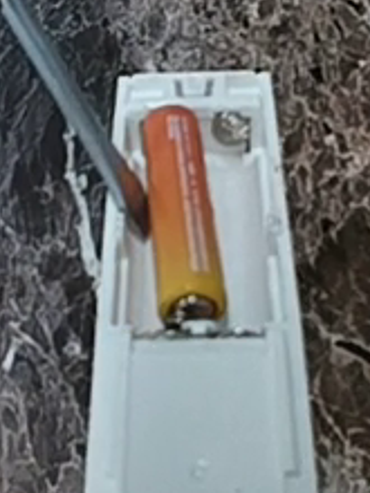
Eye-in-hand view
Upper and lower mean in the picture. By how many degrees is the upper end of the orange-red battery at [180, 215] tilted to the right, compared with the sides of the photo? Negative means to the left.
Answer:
-8
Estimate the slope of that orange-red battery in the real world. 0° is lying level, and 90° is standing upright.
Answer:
20°
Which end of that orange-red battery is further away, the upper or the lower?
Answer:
the upper end
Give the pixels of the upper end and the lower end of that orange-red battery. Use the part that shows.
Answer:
[165, 107] and [195, 322]
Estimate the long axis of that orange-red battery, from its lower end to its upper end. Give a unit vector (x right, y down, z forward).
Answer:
[-0.11, -0.78, 0.62]
